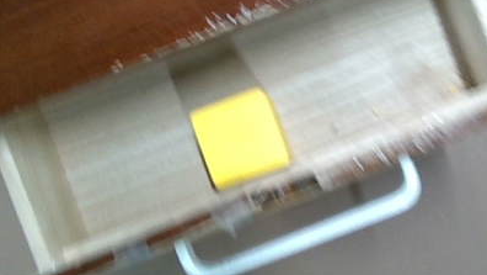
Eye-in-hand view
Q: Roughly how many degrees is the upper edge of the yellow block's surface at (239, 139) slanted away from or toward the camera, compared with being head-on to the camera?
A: Away from the camera by 3°.
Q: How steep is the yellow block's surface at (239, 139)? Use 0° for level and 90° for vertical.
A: 0°.
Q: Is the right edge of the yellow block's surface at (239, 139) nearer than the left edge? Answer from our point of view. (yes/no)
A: Yes.
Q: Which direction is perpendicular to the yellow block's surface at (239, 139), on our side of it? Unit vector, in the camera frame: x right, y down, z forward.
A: [-0.18, -0.06, -0.98]
